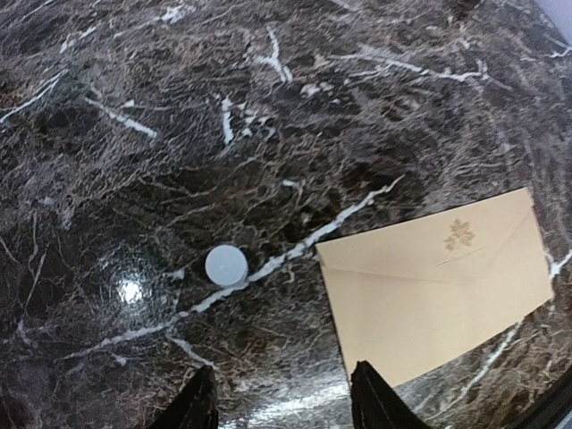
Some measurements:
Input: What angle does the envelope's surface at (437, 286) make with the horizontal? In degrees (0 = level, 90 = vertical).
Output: 0 deg.
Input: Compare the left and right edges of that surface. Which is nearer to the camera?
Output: Left.
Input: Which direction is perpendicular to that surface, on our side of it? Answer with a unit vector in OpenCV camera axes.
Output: [0.12, -0.25, -0.96]
